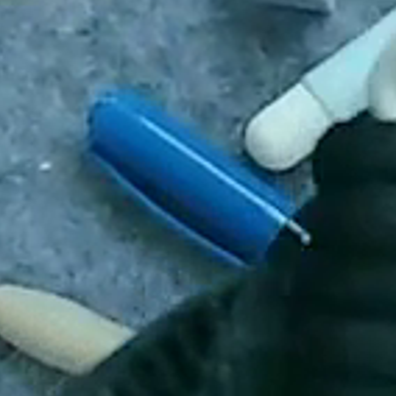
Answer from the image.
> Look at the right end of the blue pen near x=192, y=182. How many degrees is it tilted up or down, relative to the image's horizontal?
down by 36 degrees
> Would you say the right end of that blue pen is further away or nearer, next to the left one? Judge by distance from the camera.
nearer
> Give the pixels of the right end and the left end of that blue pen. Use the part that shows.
x=292, y=255 and x=89, y=108
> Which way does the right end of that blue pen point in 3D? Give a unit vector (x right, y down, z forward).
(0.77, 0.57, -0.27)
